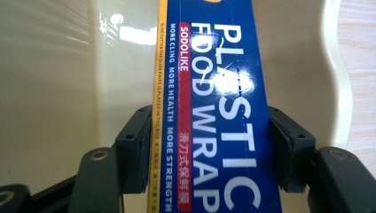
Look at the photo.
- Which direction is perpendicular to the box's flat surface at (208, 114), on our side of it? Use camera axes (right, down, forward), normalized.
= (0.06, -0.29, -0.96)
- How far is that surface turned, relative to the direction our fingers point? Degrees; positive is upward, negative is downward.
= 34
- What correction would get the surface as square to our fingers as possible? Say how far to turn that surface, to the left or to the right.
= turn it 4 degrees left
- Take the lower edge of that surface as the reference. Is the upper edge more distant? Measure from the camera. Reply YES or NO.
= YES
